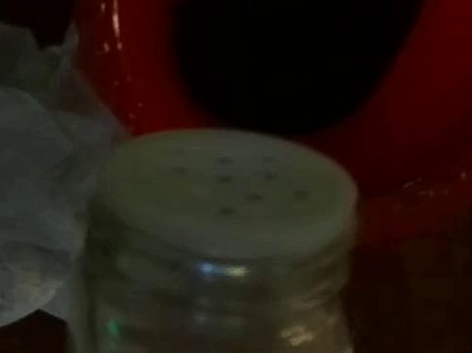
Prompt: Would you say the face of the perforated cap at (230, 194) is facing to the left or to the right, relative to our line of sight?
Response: right

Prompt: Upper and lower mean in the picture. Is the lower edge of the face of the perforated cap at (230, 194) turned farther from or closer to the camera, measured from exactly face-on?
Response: closer

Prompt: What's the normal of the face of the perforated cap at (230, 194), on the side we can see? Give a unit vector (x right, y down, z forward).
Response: x=0.09, y=-0.88, z=-0.47

